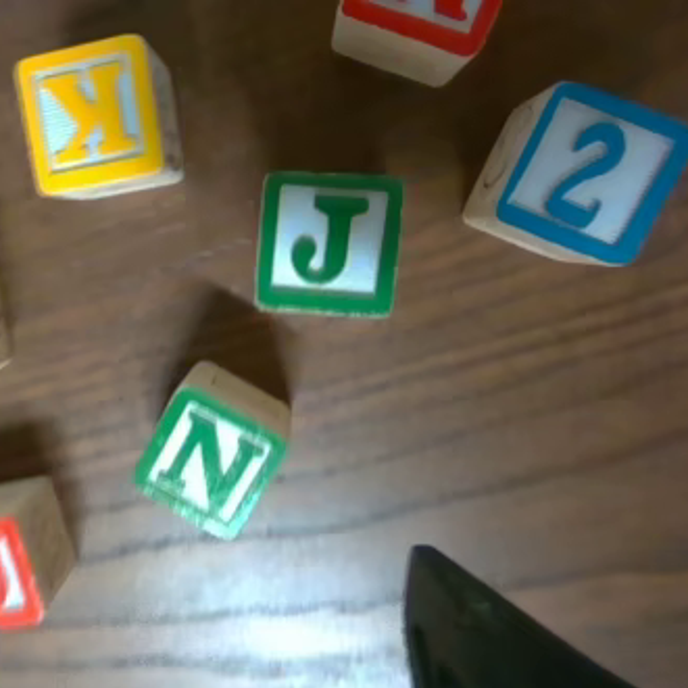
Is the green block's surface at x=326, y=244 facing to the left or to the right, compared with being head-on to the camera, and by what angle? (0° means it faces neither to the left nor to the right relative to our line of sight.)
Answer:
Right by 2 deg
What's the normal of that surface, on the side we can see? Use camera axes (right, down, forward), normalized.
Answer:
(0.06, 0.16, -0.98)
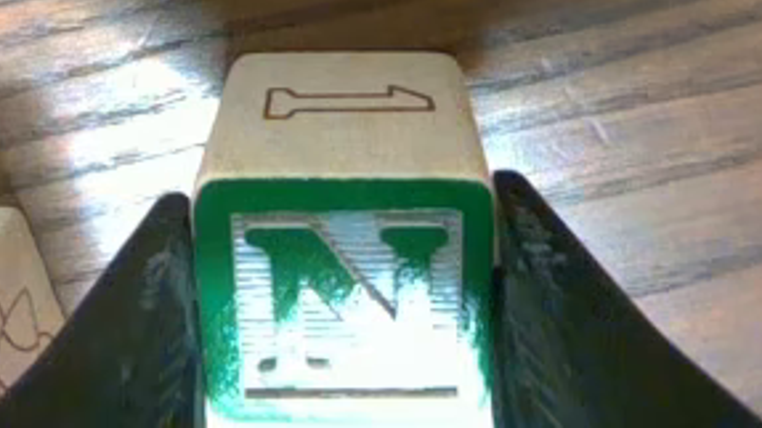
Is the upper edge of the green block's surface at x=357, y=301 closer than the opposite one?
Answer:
Yes
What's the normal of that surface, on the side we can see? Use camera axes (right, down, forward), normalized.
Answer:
(0.05, 0.44, -0.90)
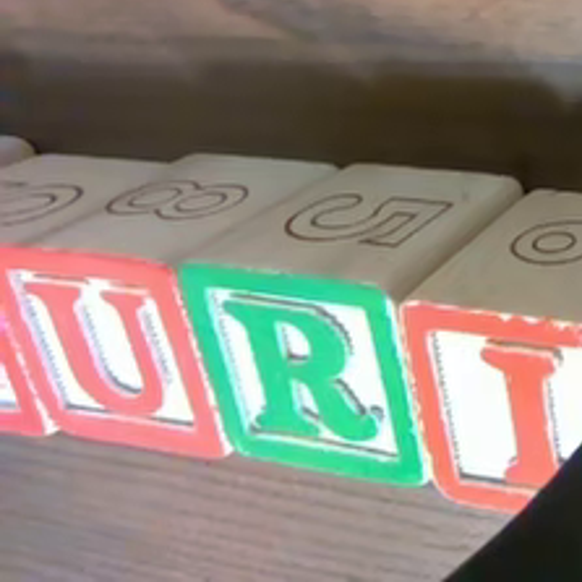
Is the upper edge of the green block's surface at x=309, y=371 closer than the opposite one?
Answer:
Yes
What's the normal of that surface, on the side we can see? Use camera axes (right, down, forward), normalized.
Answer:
(-0.64, 0.46, -0.61)
